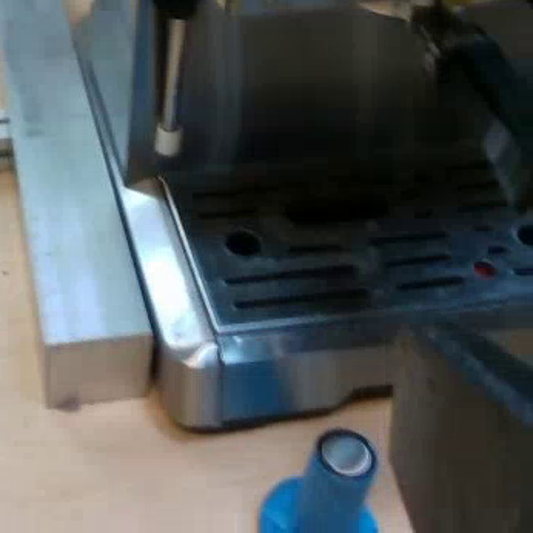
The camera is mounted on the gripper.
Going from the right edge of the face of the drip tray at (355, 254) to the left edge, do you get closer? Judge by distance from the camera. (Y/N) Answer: Y
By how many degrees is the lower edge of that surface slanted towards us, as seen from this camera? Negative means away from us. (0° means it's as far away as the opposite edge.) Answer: 45
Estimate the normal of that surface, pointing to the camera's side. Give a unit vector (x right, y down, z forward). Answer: (0.15, -0.68, -0.72)
